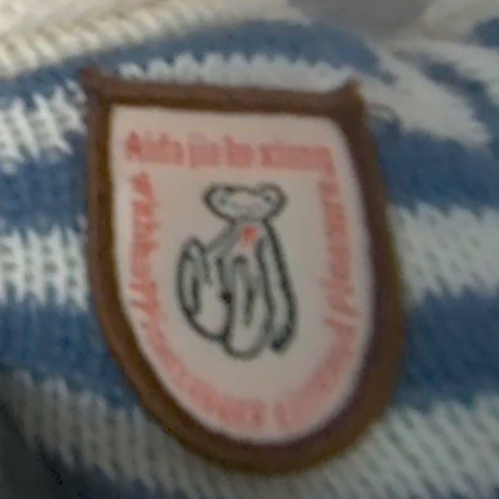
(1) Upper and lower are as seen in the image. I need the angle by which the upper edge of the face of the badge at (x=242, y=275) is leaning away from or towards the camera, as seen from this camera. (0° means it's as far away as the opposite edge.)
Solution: away from the camera by 4°
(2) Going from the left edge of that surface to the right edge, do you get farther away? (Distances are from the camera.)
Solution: yes
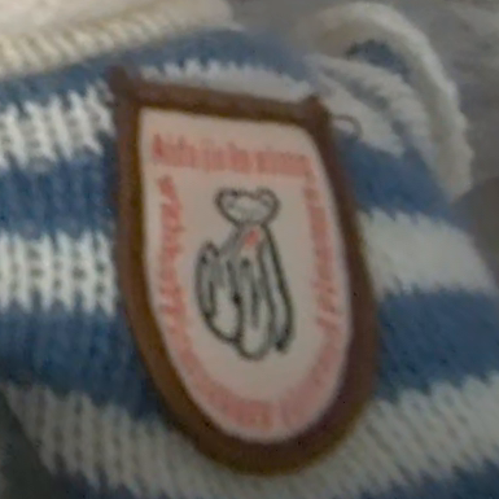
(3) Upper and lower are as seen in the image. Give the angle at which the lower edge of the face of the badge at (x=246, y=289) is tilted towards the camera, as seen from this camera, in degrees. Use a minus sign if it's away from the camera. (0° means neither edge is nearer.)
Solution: 3
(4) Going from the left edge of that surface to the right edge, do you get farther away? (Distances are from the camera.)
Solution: yes
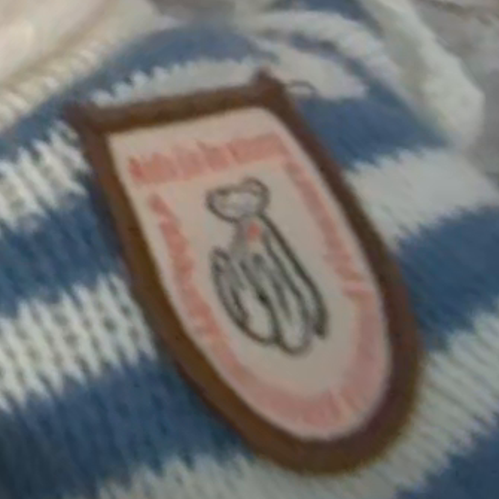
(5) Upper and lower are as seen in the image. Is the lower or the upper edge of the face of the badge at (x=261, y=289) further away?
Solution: the upper edge
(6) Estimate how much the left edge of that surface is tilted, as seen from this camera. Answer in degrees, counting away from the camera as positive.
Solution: -37
